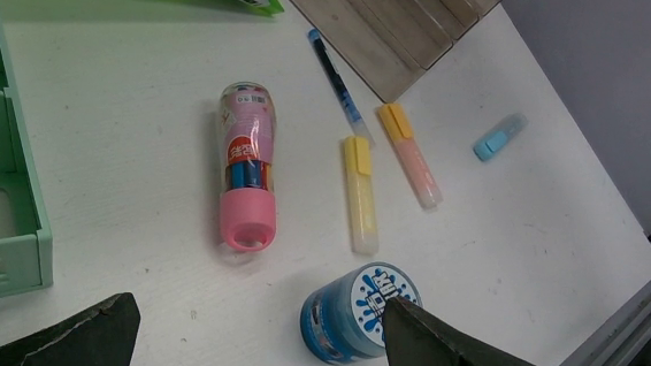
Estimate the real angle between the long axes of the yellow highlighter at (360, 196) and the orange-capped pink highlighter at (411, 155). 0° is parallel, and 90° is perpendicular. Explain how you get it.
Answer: Ends: lower (365, 254); upper (355, 136)
Axis, upper to lower (right, down, forward): x=0.06, y=0.92, z=-0.37
Other ends: upper (387, 103); lower (434, 207)
Other axis, lower to upper: x=-0.39, y=-0.89, z=0.22
Result: 21 degrees.
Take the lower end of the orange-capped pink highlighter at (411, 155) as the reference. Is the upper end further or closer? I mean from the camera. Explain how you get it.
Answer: Ends: upper (387, 103); lower (434, 207)
Axis, lower to upper (right, down, forward): x=-0.39, y=-0.89, z=0.22
Result: Further.
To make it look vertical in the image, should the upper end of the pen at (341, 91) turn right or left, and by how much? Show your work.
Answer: Ends: upper (310, 30); lower (370, 148)
Result: Turn it 27 degrees right.
